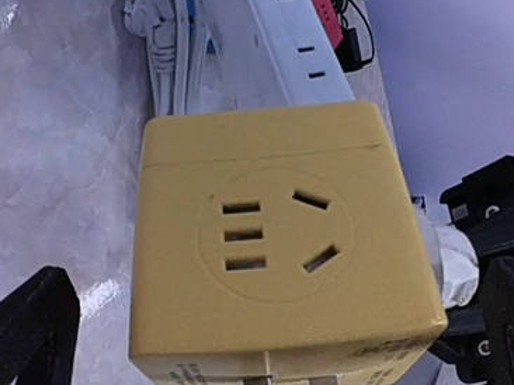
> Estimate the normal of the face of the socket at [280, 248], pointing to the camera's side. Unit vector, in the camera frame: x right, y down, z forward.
[0.01, -0.54, -0.84]
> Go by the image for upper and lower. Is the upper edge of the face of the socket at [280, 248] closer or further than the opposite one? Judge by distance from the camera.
Further
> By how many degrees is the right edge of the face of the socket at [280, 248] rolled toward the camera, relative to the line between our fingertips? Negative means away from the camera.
-3
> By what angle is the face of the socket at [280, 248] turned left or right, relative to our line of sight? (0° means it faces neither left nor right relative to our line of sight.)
3 degrees right
